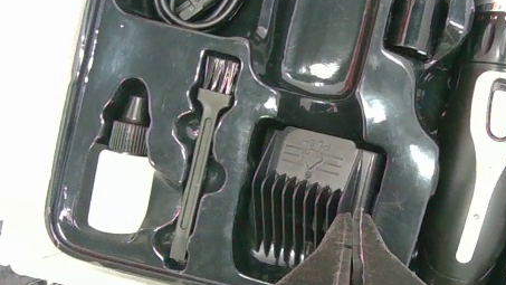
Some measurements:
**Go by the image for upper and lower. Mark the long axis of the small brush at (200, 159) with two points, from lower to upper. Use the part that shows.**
(176, 262) and (224, 58)

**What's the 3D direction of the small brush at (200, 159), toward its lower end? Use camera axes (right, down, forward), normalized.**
[-0.23, 0.97, 0.03]

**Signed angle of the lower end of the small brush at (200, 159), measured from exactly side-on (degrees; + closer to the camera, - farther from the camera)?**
-6

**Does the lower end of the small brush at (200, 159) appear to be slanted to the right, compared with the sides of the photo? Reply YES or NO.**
NO

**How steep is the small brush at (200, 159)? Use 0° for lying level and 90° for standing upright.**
2°

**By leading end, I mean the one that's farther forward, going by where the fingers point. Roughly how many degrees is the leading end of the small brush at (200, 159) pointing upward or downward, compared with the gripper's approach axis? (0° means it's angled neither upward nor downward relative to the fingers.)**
42° upward

